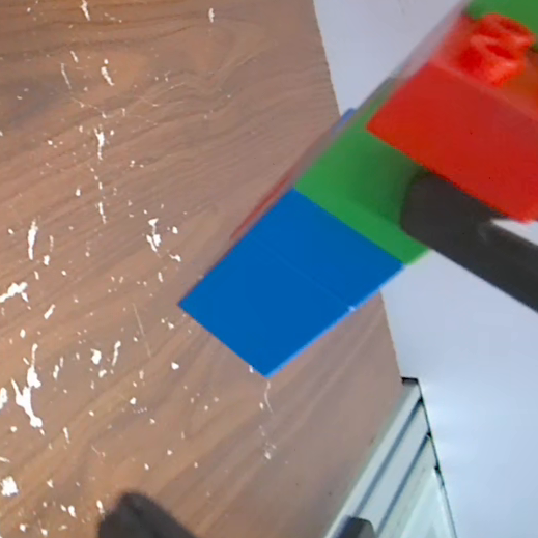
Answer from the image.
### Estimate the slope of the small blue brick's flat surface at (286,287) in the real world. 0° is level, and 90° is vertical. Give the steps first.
Normal (right, down, forward): x=-0.39, y=0.42, z=-0.82
Up: x=0.94, y=-0.04, z=-0.34
Result: 84 deg

